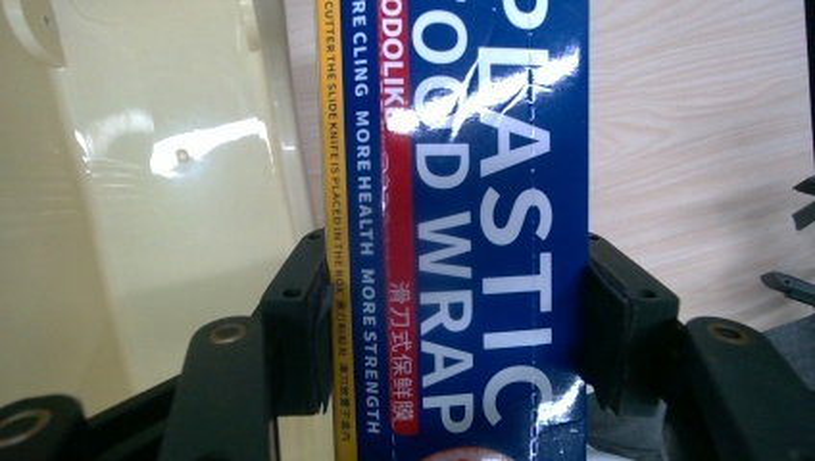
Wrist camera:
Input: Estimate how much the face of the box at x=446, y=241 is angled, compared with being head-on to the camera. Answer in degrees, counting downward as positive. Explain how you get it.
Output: Normal (right, down, forward): x=0.10, y=0.06, z=-0.99
Result: 5
